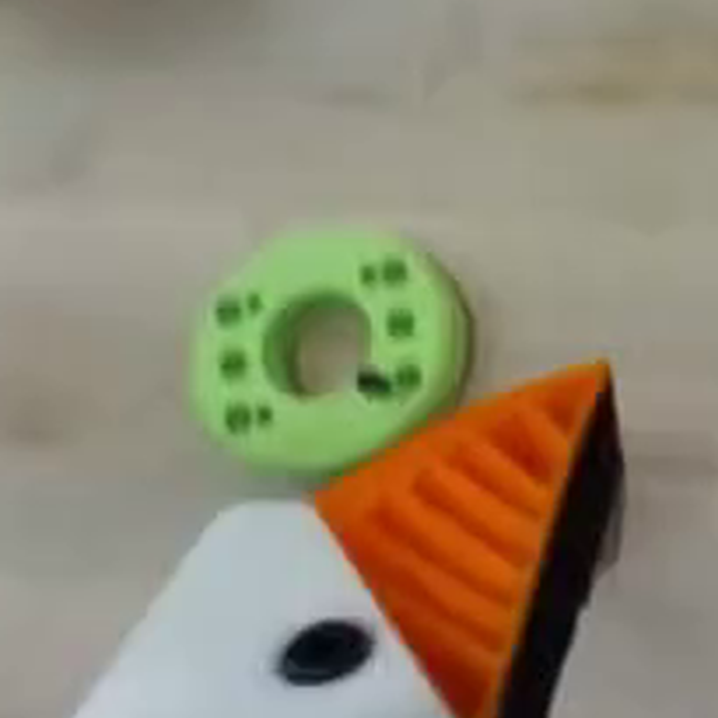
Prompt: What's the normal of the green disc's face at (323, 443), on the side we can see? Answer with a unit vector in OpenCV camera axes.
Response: x=-0.42, y=-0.26, z=-0.87

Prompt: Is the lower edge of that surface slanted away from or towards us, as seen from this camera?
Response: Towards us

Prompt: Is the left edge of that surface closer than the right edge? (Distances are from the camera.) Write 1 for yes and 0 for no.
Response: 0

